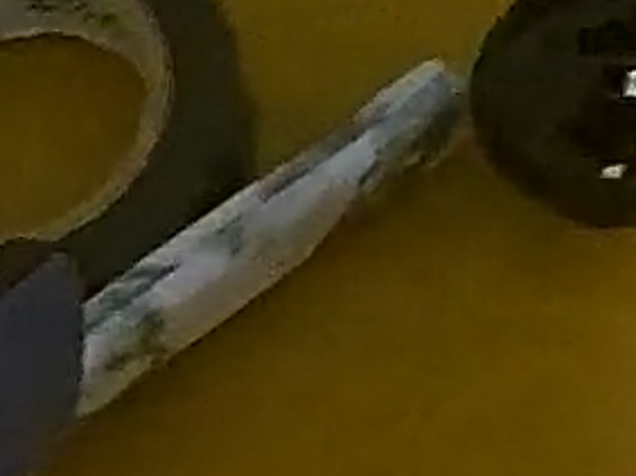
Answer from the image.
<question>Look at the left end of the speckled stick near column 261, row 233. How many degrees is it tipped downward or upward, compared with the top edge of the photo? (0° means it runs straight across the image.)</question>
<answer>37 deg downward</answer>
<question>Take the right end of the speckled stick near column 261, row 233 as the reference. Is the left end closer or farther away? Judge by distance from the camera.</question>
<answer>closer</answer>
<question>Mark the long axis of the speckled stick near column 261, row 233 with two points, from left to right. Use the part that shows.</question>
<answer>column 59, row 386 and column 462, row 77</answer>
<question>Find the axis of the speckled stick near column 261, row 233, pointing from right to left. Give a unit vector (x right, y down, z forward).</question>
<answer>[-0.76, 0.60, -0.26]</answer>
